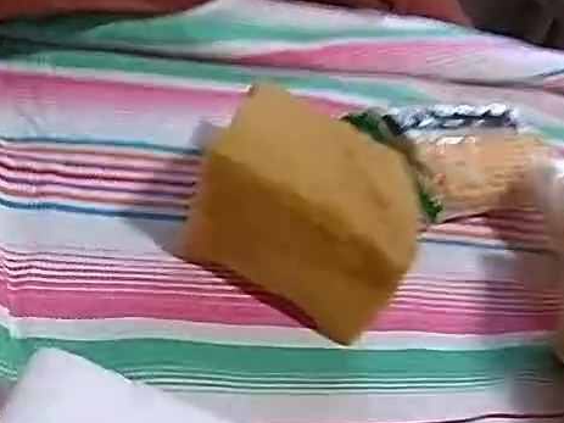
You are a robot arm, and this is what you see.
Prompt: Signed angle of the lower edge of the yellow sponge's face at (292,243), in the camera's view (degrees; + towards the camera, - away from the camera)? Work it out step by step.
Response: Normal (right, down, forward): (-0.14, 0.41, -0.90)
Result: -27

